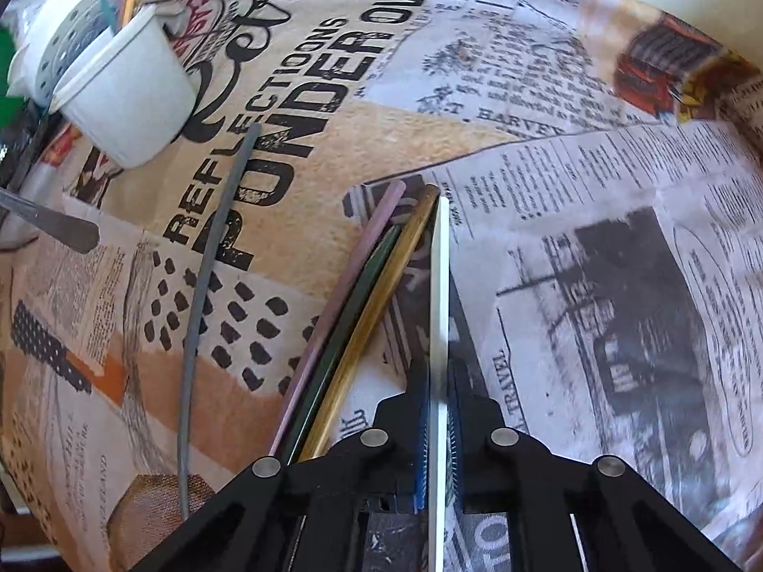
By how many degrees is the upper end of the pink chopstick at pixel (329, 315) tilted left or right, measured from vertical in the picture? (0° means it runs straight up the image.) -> 26° right.
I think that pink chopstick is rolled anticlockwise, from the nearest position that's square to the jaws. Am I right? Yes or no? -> No.
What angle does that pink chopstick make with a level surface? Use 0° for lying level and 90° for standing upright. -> 0°.
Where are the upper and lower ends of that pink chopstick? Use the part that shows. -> (400, 180) and (269, 454)
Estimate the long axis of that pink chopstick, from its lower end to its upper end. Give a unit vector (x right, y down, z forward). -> x=0.42, y=-0.88, z=0.22
